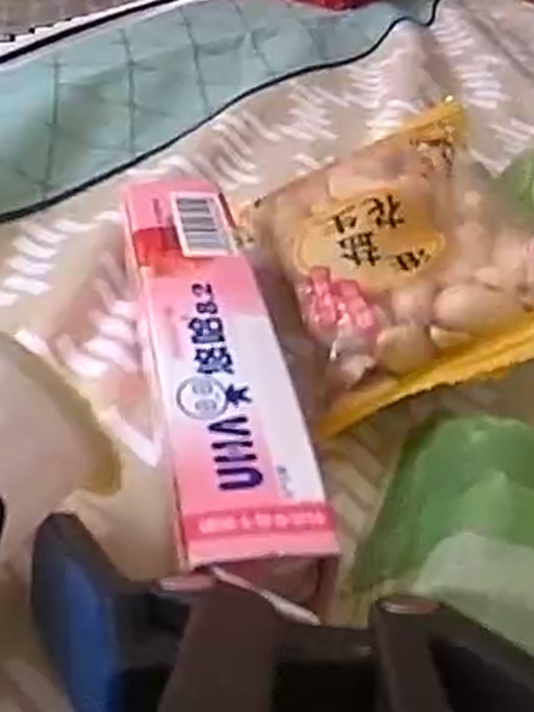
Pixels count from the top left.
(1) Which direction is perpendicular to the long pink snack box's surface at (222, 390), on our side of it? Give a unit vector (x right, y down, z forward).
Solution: [0.05, -0.81, -0.58]
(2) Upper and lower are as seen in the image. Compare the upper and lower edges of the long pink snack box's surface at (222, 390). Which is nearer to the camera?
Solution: Lower
